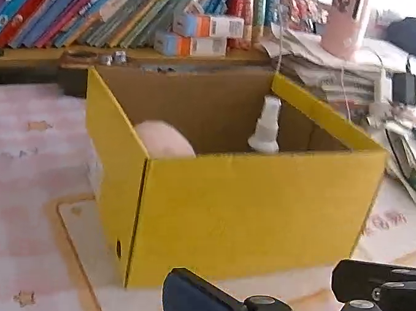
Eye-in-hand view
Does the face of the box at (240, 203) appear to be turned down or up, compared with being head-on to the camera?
Down.

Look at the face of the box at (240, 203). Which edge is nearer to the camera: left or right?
Left.

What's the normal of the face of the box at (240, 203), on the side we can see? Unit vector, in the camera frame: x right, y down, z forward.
(0.39, 0.47, -0.80)

